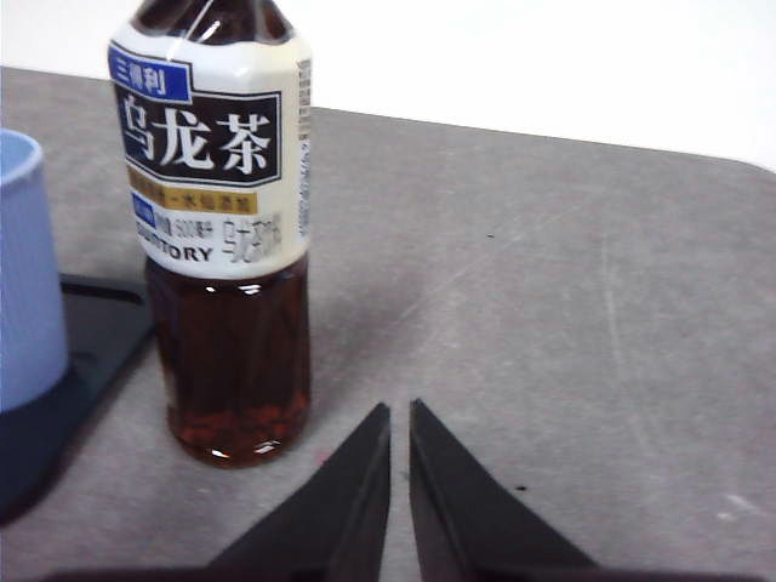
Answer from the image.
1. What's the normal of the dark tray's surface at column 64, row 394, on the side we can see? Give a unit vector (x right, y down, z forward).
(0.04, -0.83, -0.55)
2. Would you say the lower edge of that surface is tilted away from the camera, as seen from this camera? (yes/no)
No.
